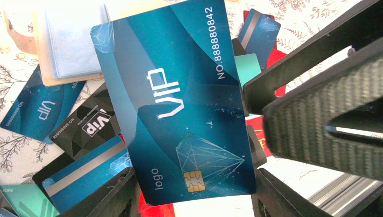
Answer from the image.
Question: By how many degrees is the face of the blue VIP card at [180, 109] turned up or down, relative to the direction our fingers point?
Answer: Up by 11 degrees.

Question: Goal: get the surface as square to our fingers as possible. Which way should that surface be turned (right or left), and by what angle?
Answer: Turn it right by 3 degrees.

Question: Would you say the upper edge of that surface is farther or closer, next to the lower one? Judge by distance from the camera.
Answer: Closer.

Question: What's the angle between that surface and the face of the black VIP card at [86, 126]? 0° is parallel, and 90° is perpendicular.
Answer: 32 degrees.

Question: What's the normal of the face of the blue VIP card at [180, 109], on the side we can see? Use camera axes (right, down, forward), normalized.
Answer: x=-0.08, y=0.25, z=-0.97

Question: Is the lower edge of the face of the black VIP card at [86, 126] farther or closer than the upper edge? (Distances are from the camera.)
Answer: Closer.

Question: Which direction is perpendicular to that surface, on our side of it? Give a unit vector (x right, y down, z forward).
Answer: x=0.18, y=-0.23, z=-0.95

